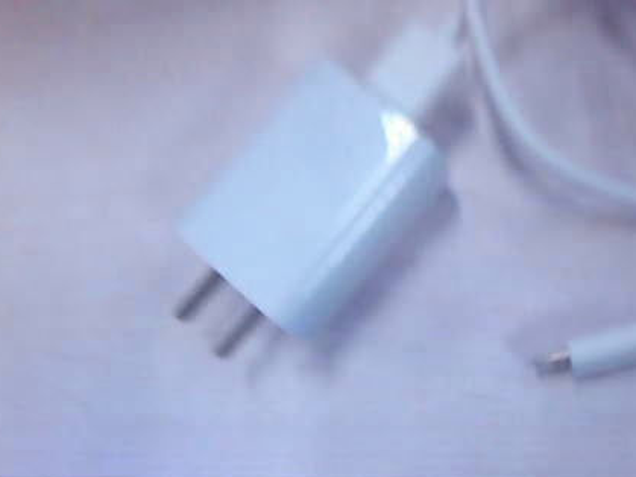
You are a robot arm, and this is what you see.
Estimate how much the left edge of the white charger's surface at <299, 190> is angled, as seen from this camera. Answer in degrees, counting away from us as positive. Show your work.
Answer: Normal (right, down, forward): (-0.25, -0.27, -0.93)
Result: 17
